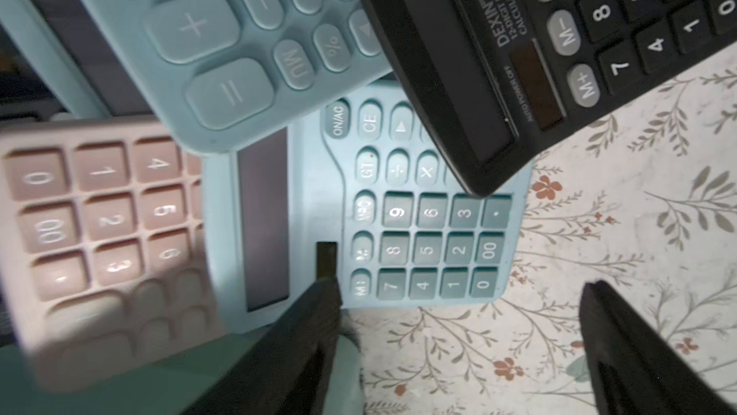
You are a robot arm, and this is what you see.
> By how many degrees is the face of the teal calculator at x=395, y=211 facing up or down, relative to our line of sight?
35 degrees down
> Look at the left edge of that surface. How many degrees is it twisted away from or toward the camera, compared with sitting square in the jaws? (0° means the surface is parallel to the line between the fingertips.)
11 degrees toward
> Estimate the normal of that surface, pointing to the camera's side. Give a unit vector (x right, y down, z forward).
[-0.04, 0.56, -0.83]
